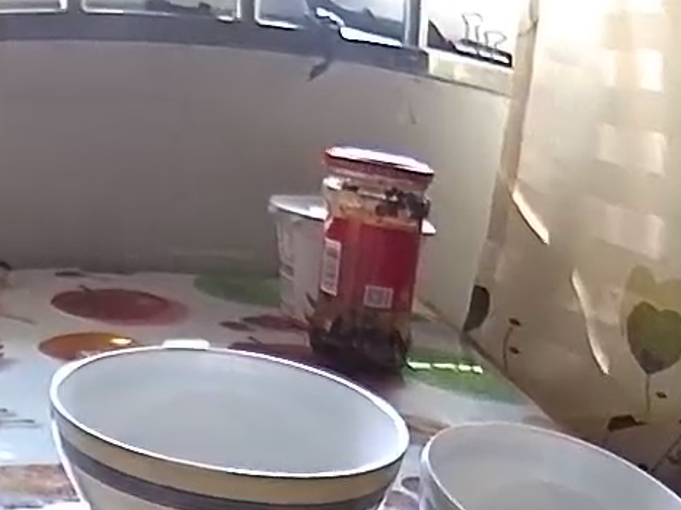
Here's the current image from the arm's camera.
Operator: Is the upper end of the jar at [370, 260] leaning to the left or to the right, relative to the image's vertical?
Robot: Right.
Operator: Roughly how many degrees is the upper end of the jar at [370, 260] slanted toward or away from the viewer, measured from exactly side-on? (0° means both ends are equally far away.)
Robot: 10° toward.
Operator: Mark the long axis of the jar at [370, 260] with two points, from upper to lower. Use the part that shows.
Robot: [386, 150] and [351, 369]
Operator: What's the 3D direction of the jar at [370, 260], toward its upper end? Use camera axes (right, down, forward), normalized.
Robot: x=0.18, y=-0.97, z=-0.17
